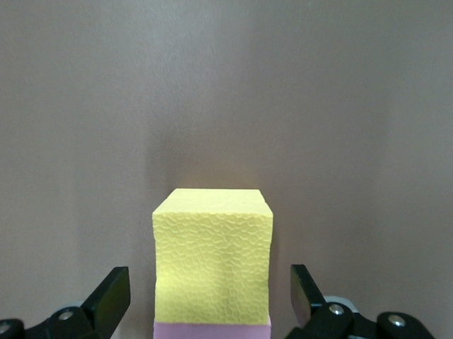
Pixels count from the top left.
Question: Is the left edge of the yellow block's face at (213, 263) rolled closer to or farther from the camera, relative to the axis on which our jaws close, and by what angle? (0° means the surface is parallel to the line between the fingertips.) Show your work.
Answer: Normal (right, down, forward): (-0.06, 0.05, -1.00)
Line between the fingertips: (1.00, -0.01, 0.00)
Result: Farther from the camera by 4 degrees

